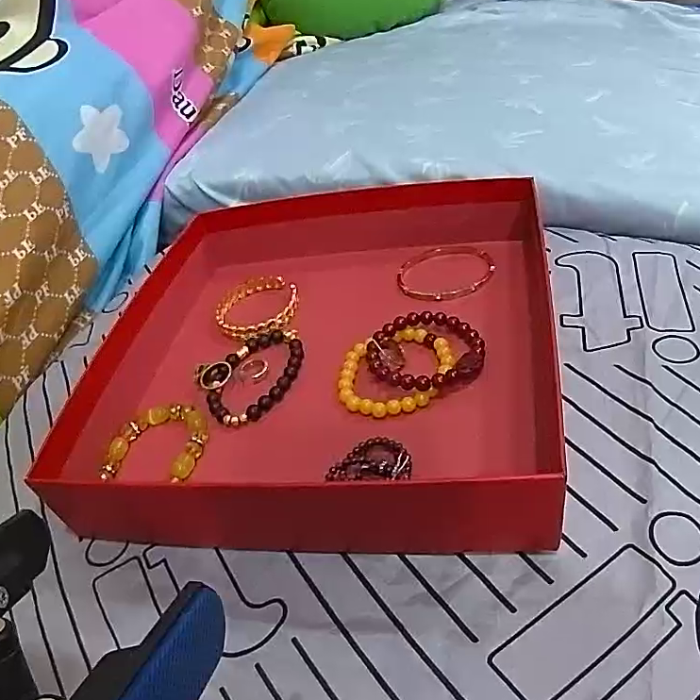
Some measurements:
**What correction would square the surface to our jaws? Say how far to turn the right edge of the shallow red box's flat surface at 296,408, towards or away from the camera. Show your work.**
Normal (right, down, forward): (-0.22, -0.75, -0.63)
Line between the fingertips: (0.98, -0.01, -0.18)
Result: Turn it away from the camera by 5°.

